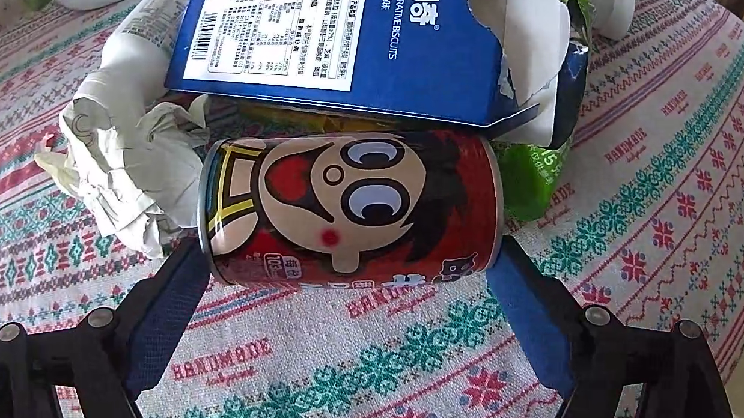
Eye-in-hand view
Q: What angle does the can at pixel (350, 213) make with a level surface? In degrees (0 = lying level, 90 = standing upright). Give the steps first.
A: Ends: left (197, 210); right (503, 208)
Axis, right to left (right, down, forward): x=-1.00, y=0.01, z=-0.05
Up: x=0.00, y=-0.45, z=-0.89
Result: 2 degrees
